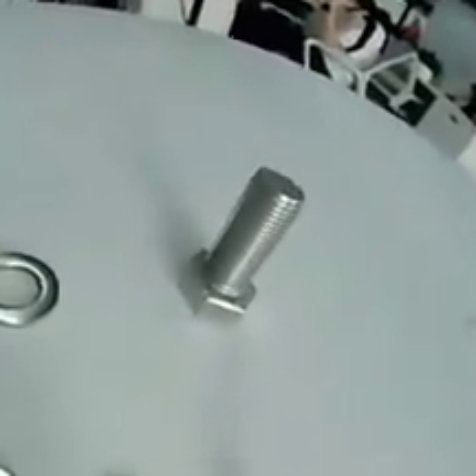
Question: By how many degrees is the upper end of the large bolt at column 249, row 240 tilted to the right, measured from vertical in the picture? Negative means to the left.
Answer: 30

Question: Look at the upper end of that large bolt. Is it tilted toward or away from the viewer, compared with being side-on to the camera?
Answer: Toward

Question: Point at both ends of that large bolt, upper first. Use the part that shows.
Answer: column 284, row 176 and column 211, row 304

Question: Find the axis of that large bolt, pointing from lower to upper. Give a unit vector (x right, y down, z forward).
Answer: (0.43, -0.73, -0.53)

